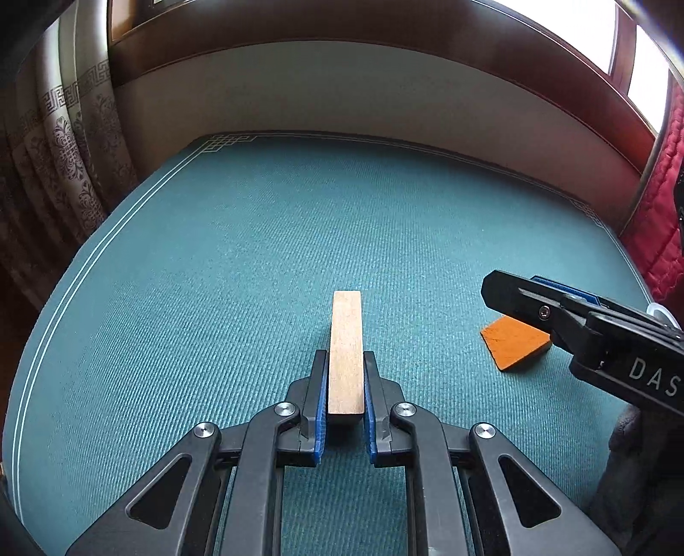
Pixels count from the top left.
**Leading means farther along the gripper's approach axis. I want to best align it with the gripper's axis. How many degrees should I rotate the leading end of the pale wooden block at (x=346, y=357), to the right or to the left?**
turn it 1 degree left

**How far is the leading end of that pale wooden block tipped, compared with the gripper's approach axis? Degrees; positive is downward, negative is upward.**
-33

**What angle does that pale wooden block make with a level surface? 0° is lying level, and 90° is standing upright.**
4 degrees

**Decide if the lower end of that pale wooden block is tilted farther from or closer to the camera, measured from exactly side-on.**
closer

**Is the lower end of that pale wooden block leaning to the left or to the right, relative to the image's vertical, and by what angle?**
0 degrees

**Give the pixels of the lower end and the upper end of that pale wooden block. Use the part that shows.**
(x=346, y=423) and (x=346, y=291)

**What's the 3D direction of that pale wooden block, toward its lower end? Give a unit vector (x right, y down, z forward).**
[-0.01, 0.71, -0.70]

